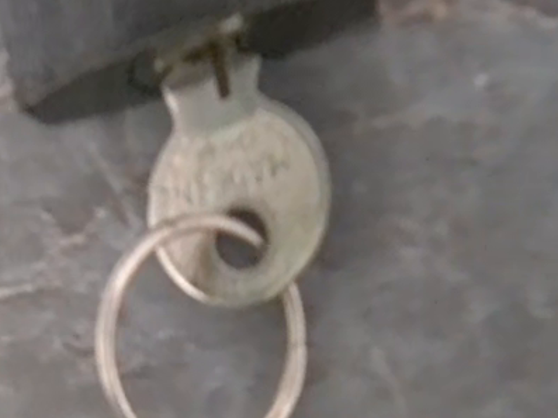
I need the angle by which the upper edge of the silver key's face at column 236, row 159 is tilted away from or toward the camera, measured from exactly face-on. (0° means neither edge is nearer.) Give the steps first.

Normal (right, down, forward): [-0.27, -0.07, -0.96]
Result: 6 degrees away from the camera

